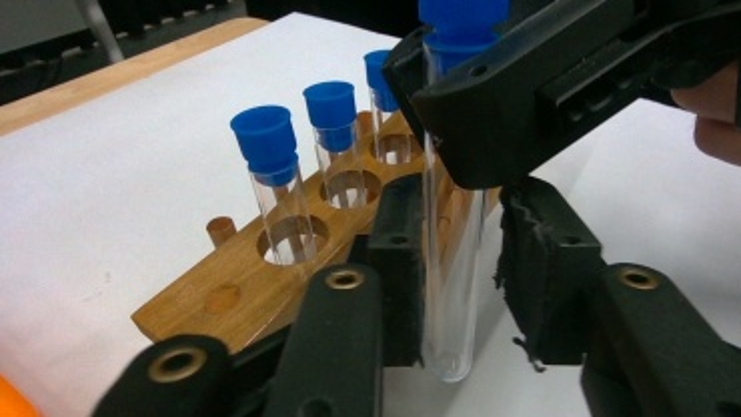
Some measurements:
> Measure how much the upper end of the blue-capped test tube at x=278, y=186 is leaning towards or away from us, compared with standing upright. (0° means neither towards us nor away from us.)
6 deg away from us
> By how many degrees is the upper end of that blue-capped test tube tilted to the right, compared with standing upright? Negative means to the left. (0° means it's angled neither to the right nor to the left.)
0
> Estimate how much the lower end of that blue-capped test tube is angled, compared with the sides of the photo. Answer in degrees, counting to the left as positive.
-15
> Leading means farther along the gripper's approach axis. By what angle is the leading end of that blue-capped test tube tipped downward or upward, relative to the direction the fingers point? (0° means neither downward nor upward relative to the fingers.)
71 deg downward
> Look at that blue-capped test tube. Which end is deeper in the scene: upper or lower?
the lower end
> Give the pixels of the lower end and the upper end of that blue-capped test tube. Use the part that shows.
x=298, y=262 and x=256, y=108
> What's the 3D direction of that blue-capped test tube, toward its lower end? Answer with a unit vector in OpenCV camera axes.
(0.10, 0.79, 0.61)
